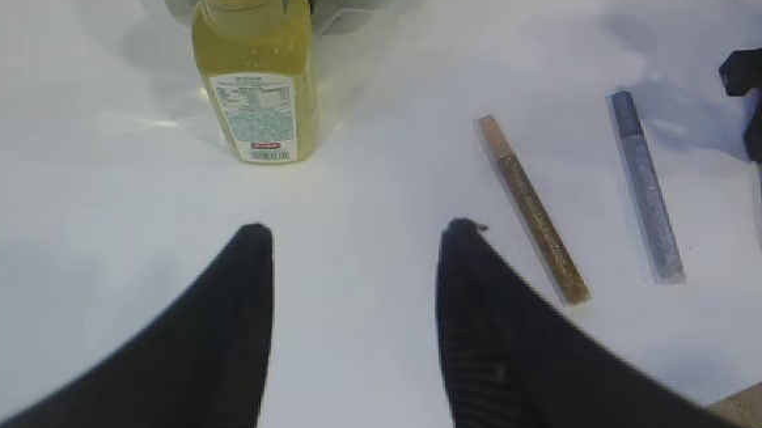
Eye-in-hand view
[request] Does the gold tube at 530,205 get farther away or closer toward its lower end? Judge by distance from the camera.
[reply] closer
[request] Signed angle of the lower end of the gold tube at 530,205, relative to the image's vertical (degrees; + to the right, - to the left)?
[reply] 28
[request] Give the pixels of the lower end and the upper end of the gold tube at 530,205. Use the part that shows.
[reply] 580,302 and 483,117
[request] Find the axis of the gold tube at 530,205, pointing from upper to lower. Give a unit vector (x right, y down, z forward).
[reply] (0.36, 0.89, -0.28)
